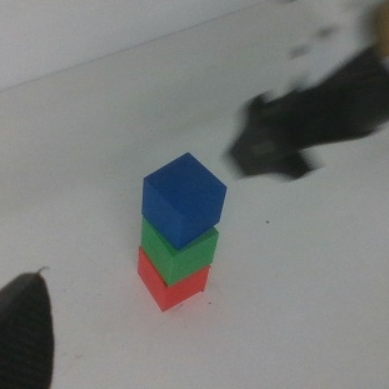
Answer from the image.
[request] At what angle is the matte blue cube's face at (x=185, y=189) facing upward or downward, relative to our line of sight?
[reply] Up by 37 degrees
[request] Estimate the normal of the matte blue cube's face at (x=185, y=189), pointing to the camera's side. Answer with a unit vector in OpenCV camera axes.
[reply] (0.06, -0.60, -0.80)
